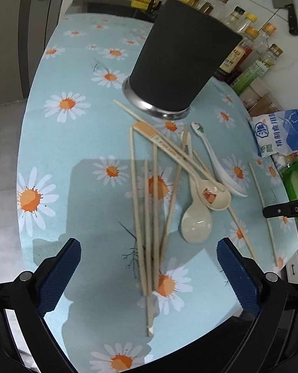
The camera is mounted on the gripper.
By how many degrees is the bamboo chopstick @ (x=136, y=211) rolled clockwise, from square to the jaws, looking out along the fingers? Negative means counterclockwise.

-7

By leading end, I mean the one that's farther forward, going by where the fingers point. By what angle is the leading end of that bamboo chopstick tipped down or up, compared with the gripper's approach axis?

54 degrees up.

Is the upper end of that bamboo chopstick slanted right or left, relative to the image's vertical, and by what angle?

5 degrees left.

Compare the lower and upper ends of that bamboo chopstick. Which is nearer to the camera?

The lower end.

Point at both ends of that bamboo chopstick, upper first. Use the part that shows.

(x=130, y=127) and (x=144, y=295)

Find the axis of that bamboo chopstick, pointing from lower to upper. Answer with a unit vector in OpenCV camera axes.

x=-0.10, y=-0.92, z=0.38

